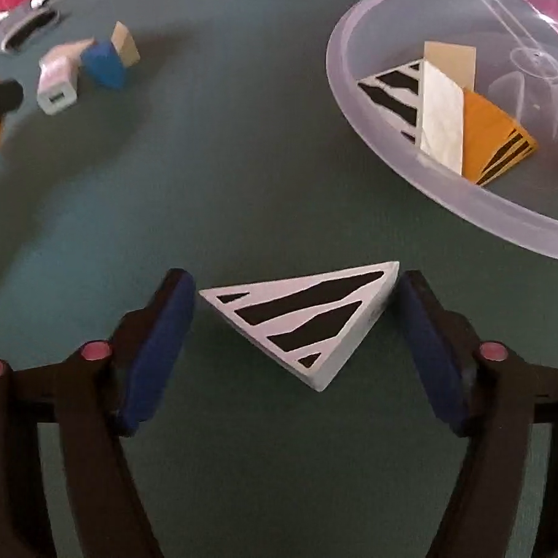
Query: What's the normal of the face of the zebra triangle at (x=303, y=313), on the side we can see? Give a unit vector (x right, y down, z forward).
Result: x=-0.15, y=-0.47, z=-0.87
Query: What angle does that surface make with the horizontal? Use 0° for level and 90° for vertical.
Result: 3°
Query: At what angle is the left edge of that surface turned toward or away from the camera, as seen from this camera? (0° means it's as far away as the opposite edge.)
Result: Away from the camera by 6°
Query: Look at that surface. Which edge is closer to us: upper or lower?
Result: The lower edge
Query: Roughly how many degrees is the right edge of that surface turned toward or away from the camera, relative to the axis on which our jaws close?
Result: Toward the camera by 7°
